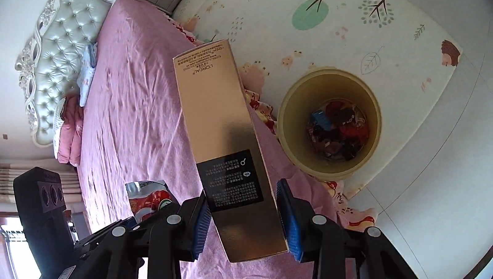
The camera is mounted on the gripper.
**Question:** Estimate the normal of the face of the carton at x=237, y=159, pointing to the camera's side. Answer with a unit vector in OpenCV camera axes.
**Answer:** [-0.01, -0.12, -0.99]

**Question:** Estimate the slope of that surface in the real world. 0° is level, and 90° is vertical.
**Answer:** 33 deg

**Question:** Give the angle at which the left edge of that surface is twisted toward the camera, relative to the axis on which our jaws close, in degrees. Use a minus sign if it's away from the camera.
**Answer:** -1

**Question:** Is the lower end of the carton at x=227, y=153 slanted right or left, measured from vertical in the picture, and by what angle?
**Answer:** 15 deg right

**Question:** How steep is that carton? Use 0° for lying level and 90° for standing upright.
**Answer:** 4 deg

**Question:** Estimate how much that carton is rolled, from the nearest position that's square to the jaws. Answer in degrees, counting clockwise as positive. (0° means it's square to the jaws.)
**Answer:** -17

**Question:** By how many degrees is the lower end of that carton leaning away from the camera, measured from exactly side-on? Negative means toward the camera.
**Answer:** -6

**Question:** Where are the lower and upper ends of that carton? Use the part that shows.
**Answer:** x=259, y=259 and x=200, y=45

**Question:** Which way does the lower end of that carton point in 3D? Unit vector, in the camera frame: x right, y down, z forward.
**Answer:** [0.27, 0.95, -0.12]

